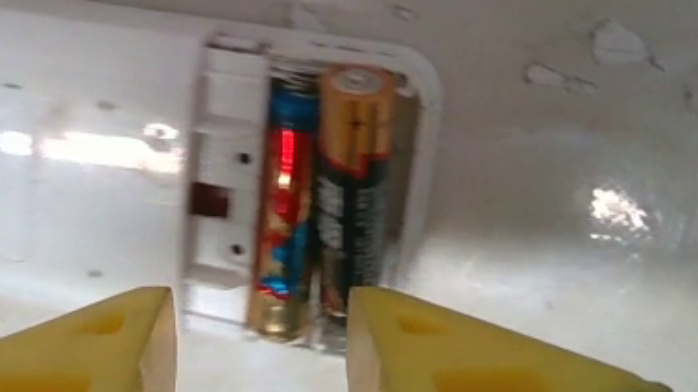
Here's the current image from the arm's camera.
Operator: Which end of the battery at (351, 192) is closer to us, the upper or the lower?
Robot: The upper end.
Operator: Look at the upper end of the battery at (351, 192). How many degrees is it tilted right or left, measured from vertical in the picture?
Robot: 3° right.
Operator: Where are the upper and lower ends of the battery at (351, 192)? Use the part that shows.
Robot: (359, 66) and (344, 325)
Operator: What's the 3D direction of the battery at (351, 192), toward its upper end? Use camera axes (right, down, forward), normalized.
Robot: (0.06, -0.87, -0.49)
